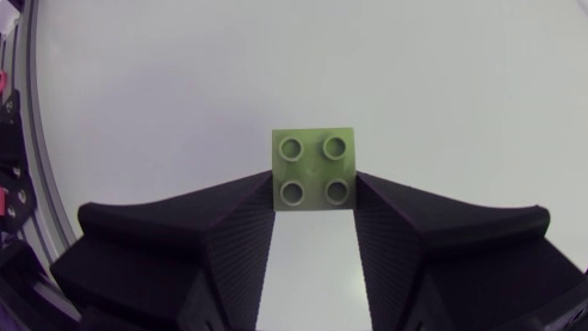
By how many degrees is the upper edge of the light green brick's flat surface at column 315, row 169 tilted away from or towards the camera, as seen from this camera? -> Towards by 2 degrees
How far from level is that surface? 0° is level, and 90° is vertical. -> 8 degrees
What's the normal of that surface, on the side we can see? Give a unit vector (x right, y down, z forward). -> (-0.09, 0.02, -1.00)
